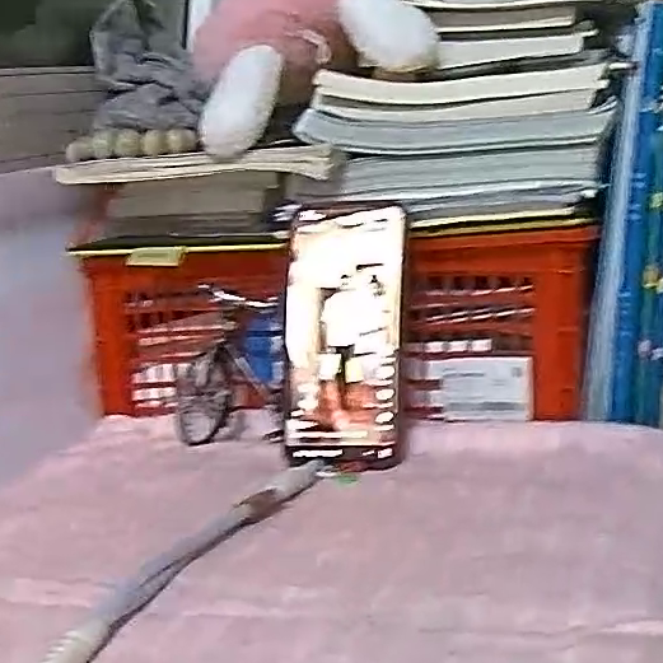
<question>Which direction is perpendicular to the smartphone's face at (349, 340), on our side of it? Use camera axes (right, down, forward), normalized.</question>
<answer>x=-0.33, y=-0.05, z=-0.94</answer>
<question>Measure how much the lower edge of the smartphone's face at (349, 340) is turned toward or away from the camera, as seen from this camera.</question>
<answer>2 degrees toward</answer>
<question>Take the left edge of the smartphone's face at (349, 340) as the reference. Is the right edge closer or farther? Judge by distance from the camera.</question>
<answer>Closer</answer>
